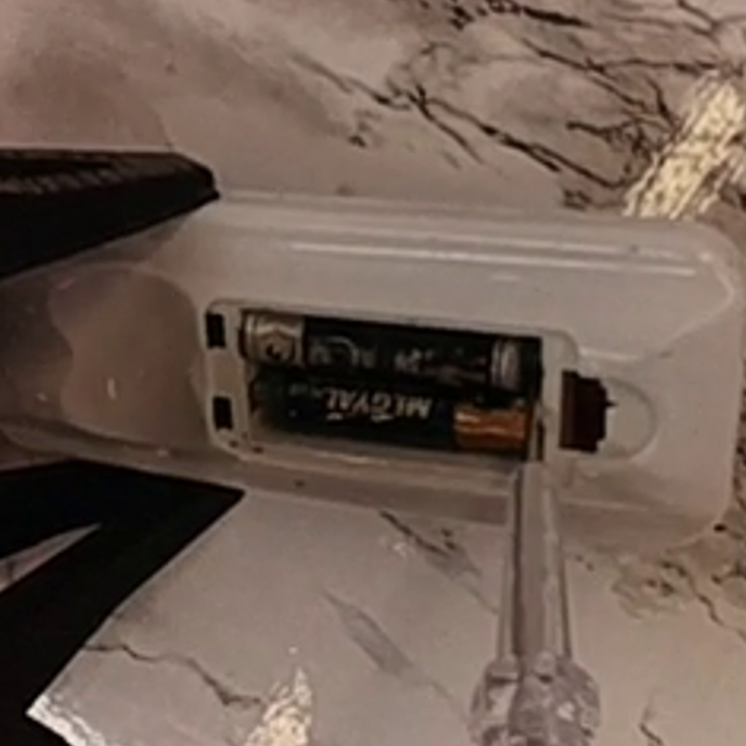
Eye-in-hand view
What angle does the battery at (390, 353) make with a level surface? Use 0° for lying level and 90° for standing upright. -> 14°
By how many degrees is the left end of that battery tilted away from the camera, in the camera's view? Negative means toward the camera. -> 18
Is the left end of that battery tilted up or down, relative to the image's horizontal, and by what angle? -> Up by 7°
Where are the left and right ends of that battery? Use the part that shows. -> (238, 334) and (542, 370)
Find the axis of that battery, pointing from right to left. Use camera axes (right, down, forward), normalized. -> x=-0.94, y=-0.11, z=0.31
